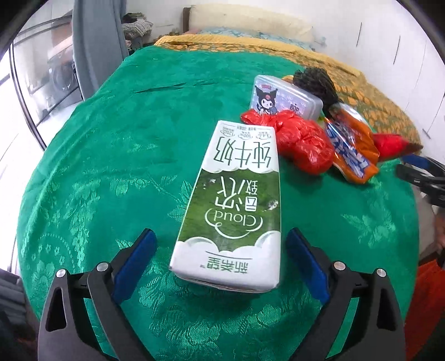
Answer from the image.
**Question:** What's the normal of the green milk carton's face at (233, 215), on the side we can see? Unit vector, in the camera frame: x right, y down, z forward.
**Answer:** (0.01, -0.64, -0.77)

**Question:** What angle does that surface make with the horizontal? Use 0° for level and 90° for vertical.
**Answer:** 3 deg

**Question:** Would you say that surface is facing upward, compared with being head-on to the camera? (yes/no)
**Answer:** Yes

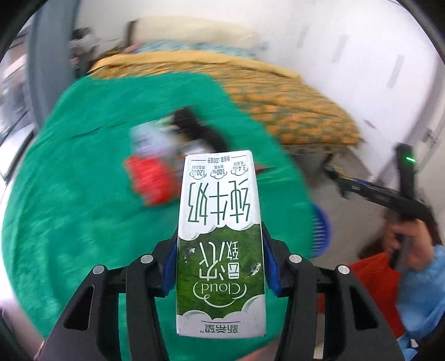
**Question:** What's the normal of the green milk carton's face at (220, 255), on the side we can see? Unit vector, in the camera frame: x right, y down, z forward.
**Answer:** (-0.06, -0.53, -0.85)

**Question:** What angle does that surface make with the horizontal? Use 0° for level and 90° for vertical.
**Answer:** 18 deg

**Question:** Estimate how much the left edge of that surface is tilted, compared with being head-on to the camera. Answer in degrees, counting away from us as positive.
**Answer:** 4

